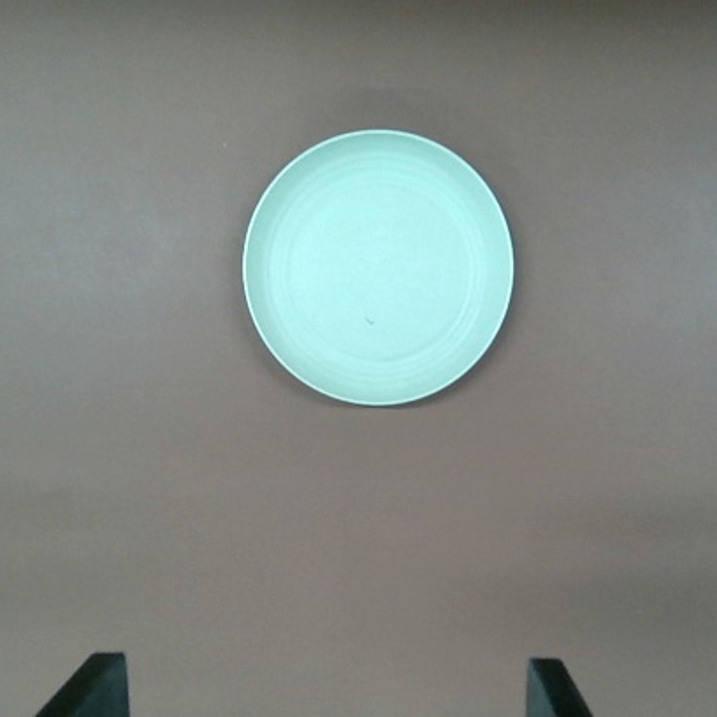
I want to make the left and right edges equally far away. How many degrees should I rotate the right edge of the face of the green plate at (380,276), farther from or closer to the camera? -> turn it farther from the camera by 1 degree
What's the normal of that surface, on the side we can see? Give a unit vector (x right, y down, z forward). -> (-0.06, 0.02, -1.00)
